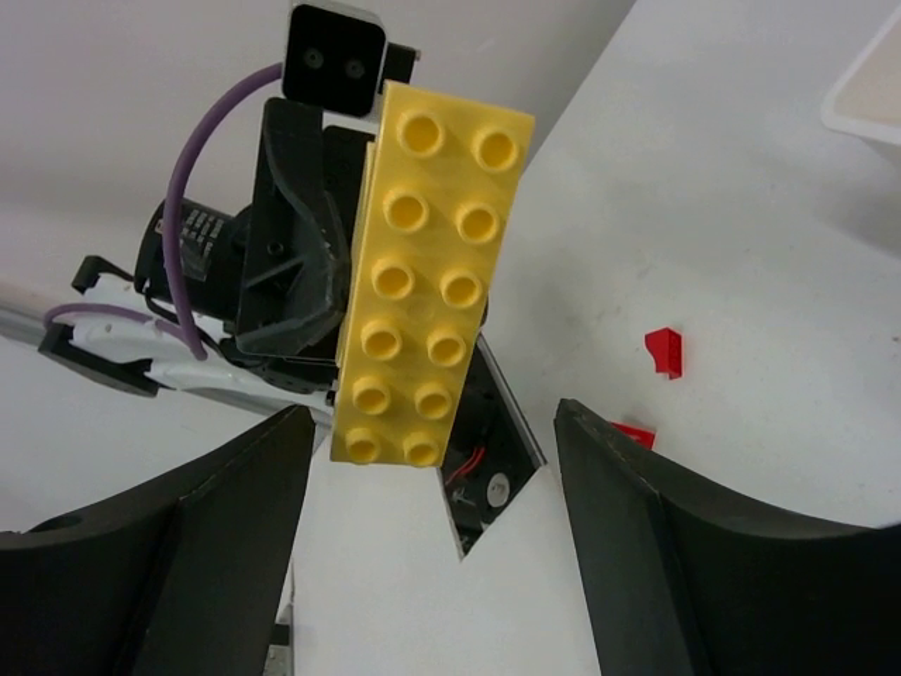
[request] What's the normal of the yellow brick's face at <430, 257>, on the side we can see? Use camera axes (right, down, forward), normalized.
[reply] (0.11, 0.47, -0.88)
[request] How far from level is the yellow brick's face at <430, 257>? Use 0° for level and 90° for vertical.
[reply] 82°
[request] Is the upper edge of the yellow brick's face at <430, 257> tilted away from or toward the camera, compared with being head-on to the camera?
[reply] toward
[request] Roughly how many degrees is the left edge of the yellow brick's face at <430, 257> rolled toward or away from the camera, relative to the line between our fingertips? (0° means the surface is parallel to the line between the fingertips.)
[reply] 7° toward
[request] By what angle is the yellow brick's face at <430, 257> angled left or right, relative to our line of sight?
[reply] 5° right
